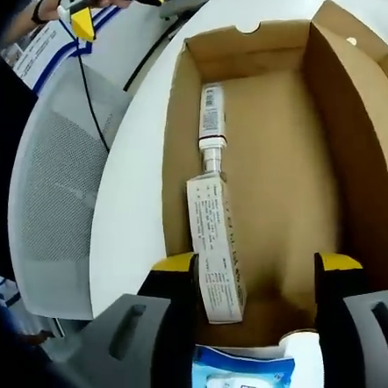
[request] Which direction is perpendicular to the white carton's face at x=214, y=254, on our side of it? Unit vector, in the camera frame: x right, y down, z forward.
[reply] (-0.38, -0.17, -0.91)
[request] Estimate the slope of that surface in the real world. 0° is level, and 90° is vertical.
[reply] 2°
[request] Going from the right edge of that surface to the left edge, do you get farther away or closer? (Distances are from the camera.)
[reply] farther away
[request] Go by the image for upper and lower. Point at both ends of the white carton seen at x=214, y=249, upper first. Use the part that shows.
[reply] x=206, y=174 and x=229, y=323
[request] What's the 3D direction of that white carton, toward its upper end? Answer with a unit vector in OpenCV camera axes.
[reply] (-0.07, -0.97, 0.21)
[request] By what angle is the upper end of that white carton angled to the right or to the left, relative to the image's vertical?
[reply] 9° left
